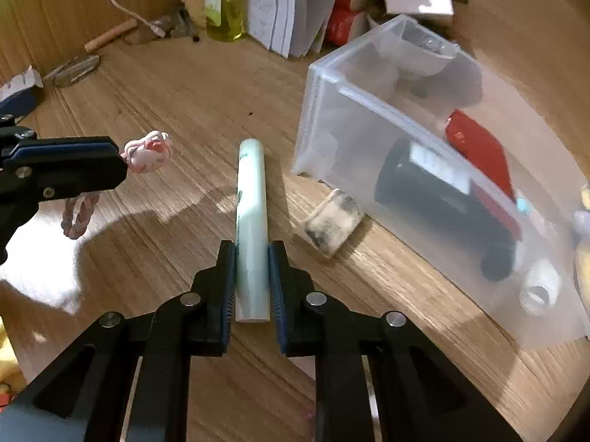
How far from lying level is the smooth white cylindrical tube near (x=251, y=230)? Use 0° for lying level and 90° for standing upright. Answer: 3 degrees
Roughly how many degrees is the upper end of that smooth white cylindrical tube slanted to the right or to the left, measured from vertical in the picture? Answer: 1 degree to the left
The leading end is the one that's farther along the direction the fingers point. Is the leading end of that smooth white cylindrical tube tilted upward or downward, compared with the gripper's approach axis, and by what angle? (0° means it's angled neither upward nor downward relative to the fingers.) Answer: 39 degrees upward
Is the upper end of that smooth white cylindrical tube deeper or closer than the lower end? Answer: deeper
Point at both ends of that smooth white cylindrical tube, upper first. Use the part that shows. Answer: (x=250, y=138) and (x=253, y=321)
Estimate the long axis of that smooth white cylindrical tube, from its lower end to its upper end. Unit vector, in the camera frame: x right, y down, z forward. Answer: (-0.10, -0.88, 0.46)
